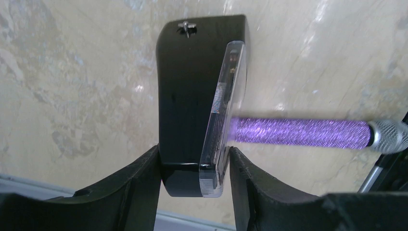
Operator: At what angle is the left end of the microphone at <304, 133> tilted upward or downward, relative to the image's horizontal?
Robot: upward by 3 degrees
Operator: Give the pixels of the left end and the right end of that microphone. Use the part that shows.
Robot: <229, 129> and <407, 138>
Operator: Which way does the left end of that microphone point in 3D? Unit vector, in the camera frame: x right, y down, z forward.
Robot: (-0.99, -0.04, 0.11)
